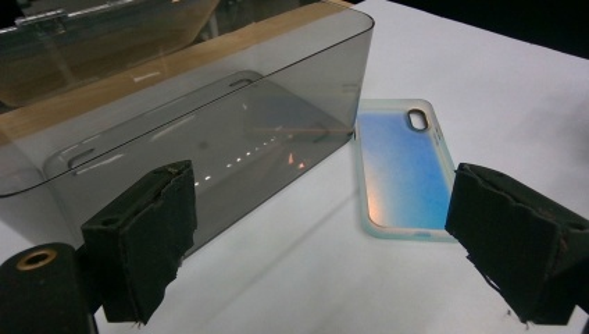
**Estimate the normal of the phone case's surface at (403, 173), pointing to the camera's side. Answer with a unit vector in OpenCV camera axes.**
x=-0.01, y=-0.68, z=-0.73

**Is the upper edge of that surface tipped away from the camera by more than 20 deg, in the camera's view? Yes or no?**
Yes.

